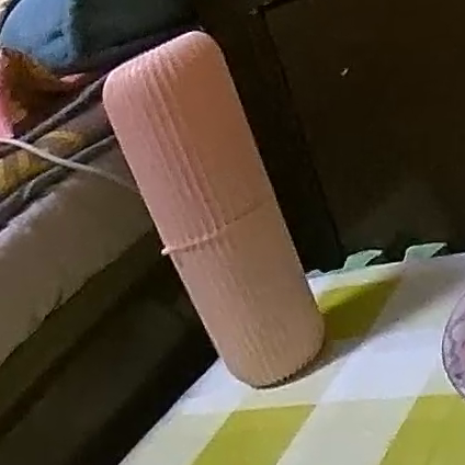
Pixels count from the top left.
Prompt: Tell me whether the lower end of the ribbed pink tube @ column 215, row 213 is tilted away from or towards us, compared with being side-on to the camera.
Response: away

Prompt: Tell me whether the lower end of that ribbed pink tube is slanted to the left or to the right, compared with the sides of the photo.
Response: right

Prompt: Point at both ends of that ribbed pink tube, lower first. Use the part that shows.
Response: column 281, row 380 and column 158, row 46

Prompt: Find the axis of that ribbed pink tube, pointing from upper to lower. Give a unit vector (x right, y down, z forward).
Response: [0.37, 0.89, 0.28]

